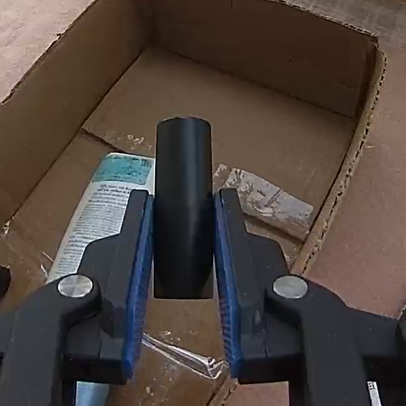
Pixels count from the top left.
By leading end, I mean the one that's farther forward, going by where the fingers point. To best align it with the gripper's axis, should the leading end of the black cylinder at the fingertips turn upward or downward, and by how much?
turn it 54° down
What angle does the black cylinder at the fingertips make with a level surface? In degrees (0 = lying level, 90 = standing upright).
16°
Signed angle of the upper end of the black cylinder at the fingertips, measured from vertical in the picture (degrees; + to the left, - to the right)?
1
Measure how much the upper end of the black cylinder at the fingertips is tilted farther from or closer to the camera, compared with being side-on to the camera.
6° farther
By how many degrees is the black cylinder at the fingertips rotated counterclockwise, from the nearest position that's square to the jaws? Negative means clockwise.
1
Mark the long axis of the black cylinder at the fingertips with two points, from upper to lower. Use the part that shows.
(182,118) and (184,298)
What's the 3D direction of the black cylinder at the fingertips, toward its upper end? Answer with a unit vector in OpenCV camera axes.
x=-0.02, y=-0.99, z=0.12
